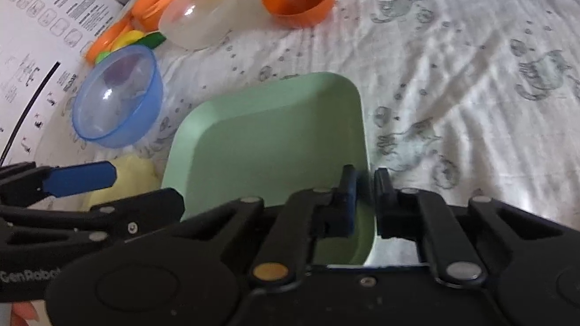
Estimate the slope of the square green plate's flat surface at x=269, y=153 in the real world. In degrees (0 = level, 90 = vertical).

2 degrees.

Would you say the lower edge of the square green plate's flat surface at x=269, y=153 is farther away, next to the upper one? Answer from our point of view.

Nope.

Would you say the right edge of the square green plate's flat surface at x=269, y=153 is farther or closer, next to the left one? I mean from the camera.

Closer.

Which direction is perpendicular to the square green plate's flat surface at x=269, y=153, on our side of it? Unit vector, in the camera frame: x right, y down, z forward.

[-0.40, -0.42, -0.81]

